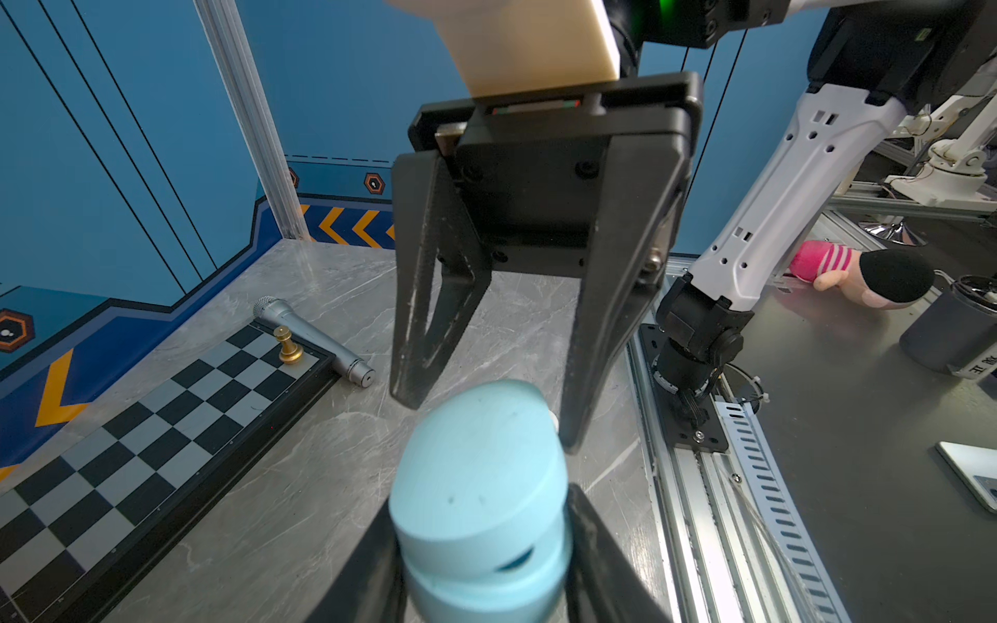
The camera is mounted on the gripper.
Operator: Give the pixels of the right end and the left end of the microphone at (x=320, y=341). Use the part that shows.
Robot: (x=374, y=380) and (x=259, y=298)
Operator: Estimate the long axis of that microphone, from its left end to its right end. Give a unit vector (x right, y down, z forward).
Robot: (0.85, 0.42, -0.32)
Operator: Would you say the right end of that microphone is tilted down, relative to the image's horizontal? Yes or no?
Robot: Yes
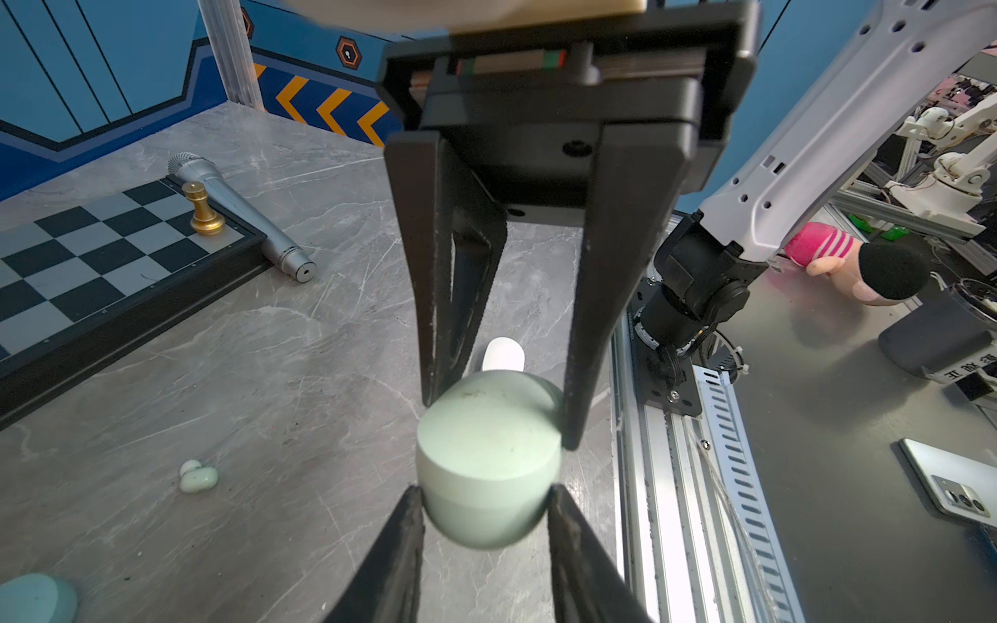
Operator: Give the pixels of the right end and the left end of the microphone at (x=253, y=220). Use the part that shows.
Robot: (x=312, y=277) and (x=180, y=149)
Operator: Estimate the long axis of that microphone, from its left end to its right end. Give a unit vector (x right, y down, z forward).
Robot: (0.77, 0.61, -0.20)
